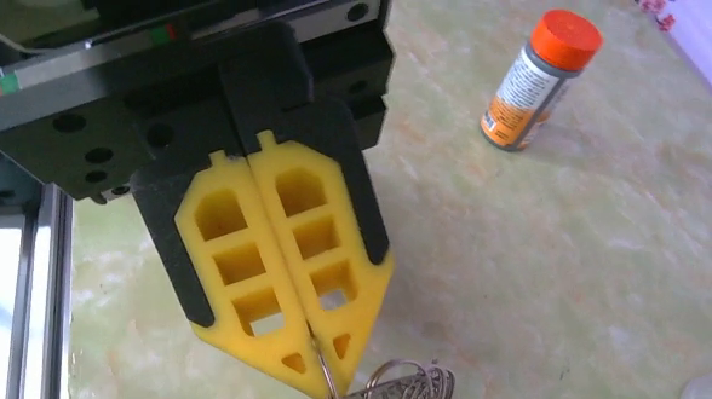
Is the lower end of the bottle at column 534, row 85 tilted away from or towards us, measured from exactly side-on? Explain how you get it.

Ends: lower column 492, row 143; upper column 584, row 18
Axis, upper to lower (right, down, forward): x=-0.29, y=0.62, z=0.73
Result: Away

